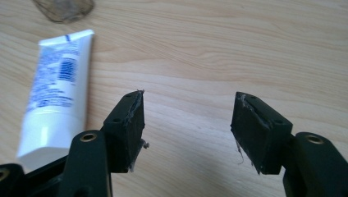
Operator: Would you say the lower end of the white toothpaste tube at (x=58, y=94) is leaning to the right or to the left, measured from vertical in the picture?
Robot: to the left
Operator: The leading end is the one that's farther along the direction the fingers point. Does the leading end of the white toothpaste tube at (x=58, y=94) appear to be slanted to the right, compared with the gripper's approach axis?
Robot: no
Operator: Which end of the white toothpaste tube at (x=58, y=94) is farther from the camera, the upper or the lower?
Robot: the upper end
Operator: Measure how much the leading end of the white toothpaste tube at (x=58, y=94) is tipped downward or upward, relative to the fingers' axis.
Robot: 31° upward
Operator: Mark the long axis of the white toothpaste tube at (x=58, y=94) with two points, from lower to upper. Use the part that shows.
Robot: (x=43, y=169) and (x=71, y=22)
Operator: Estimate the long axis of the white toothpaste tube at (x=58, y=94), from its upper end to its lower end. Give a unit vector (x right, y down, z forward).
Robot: x=0.28, y=0.72, z=-0.64
